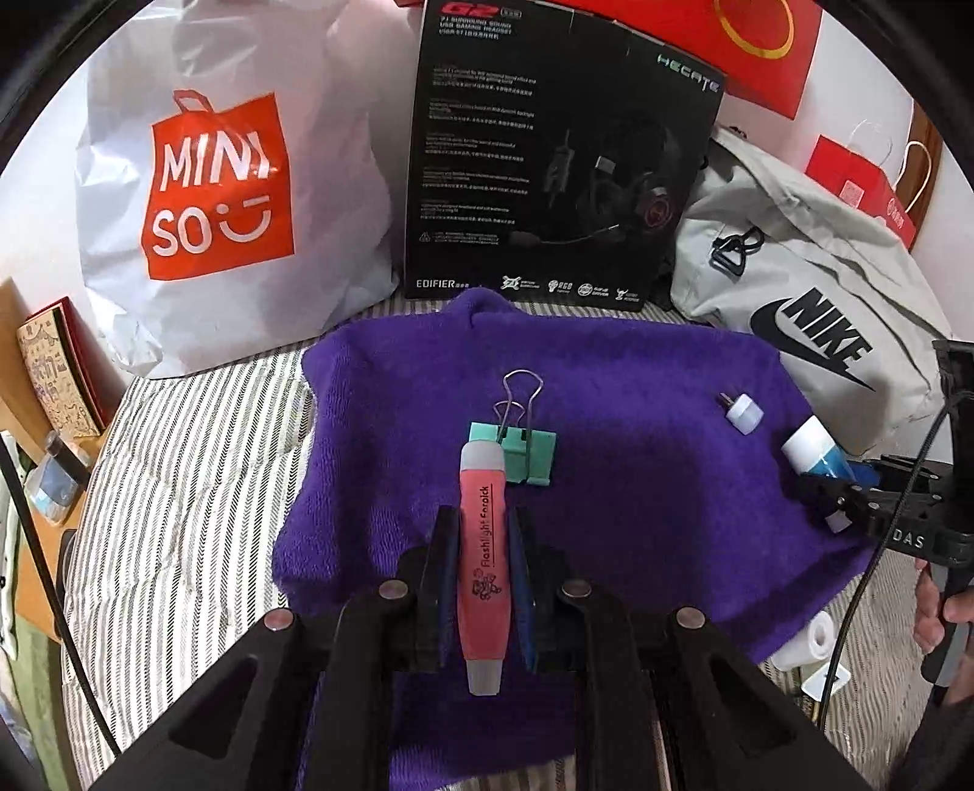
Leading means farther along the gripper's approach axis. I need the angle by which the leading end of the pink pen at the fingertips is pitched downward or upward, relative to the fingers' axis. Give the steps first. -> Ends: upper (x=481, y=440); lower (x=484, y=695)
Axis, lower to upper (right, down, forward): [-0.02, -0.80, 0.60]
Fingers: [-0.02, -0.20, 0.98]
Result: Up by 42 deg
